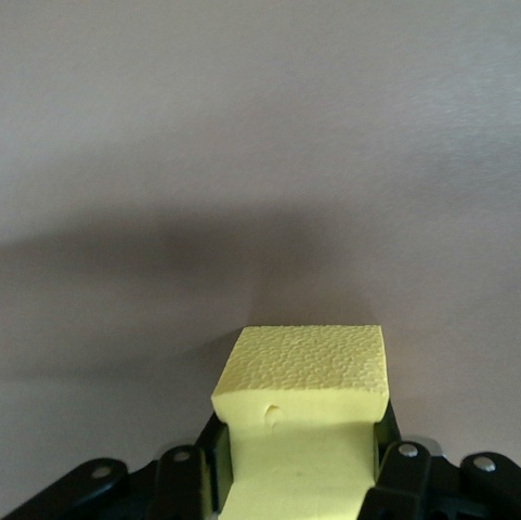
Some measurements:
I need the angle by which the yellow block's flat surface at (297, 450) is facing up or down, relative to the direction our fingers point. 5 degrees down.
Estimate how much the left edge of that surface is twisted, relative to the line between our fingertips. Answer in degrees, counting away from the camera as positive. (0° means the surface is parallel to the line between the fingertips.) 1
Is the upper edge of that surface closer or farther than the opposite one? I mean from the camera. Closer.
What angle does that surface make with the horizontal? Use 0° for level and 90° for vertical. 2 degrees.
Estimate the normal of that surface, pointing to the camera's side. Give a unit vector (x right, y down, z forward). (-0.17, 0.19, -0.97)
